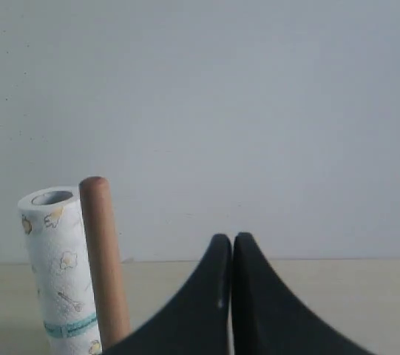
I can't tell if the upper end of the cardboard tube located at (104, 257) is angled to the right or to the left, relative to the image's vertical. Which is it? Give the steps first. Ends: upper (91, 176); lower (117, 345)
Result: left
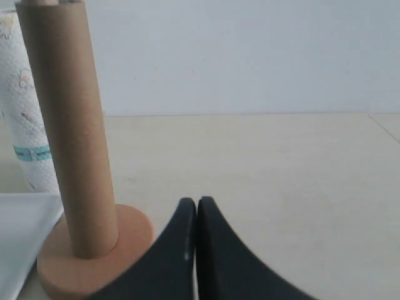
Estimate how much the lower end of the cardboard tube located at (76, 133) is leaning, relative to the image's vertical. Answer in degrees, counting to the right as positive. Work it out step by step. Ends: lower (98, 257); upper (52, 2)
Result: 10
